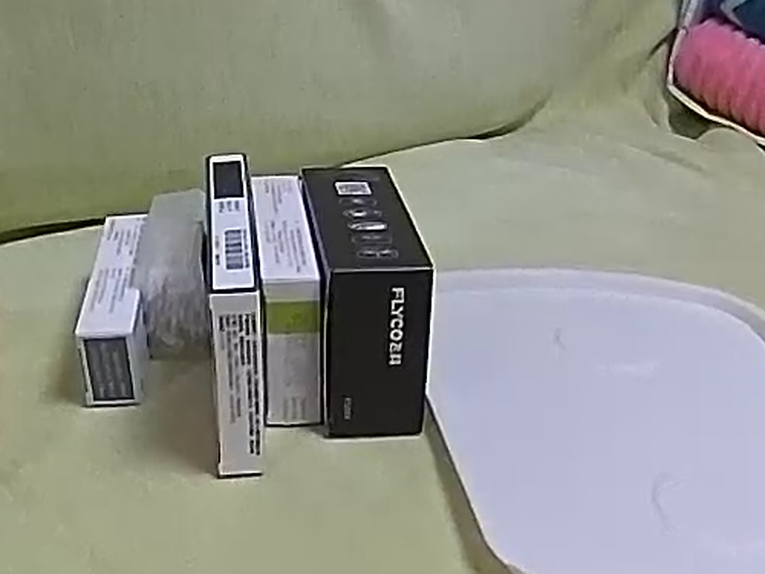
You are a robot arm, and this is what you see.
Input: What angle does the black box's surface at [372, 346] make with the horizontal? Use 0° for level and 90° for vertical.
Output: 88 degrees
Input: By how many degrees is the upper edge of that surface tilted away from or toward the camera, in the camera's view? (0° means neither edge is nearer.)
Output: toward by 27 degrees
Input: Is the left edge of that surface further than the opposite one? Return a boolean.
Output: false
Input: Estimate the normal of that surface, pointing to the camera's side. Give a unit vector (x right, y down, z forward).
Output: [0.15, 0.41, -0.90]
